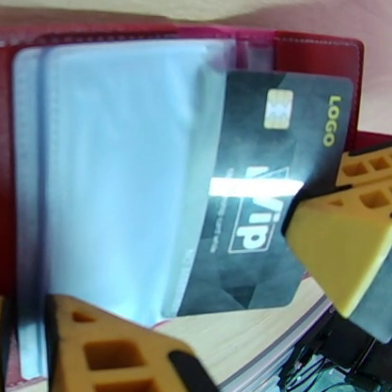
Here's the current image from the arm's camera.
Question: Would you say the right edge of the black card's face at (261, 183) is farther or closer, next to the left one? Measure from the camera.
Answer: farther

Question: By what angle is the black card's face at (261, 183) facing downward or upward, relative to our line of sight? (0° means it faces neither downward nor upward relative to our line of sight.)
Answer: 26 degrees downward

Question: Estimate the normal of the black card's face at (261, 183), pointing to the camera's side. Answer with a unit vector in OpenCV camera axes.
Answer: x=0.19, y=0.45, z=-0.87

